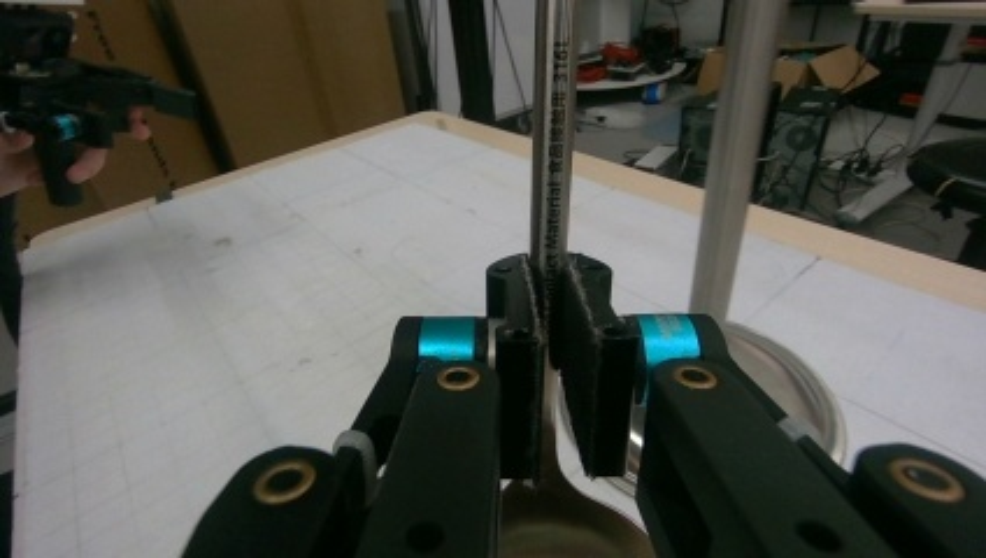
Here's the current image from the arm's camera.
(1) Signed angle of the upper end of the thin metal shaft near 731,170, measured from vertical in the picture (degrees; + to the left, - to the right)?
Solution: -9
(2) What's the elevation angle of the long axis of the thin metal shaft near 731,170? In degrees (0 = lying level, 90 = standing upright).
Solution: 89°.
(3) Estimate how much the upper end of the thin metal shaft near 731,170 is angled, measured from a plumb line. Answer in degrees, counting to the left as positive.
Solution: 0
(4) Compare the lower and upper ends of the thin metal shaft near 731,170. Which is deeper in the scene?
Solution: Lower.
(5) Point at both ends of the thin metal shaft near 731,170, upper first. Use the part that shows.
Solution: 758,2 and 707,318
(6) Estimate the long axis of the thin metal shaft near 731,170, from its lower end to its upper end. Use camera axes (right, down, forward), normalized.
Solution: x=-0.11, y=-0.82, z=-0.57
